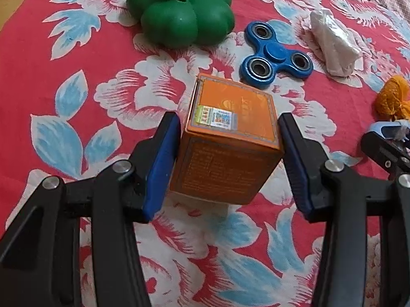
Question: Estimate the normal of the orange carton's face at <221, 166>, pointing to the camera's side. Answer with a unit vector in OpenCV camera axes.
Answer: x=-0.07, y=0.73, z=-0.68

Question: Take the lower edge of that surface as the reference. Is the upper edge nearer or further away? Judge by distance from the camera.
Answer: Nearer.

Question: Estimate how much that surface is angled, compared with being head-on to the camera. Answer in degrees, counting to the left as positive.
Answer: 1

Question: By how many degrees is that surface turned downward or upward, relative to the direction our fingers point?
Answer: Down by 9 degrees.

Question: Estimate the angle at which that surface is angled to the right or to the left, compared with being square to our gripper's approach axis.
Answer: 0 degrees.

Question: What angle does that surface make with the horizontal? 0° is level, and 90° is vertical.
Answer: 66 degrees.

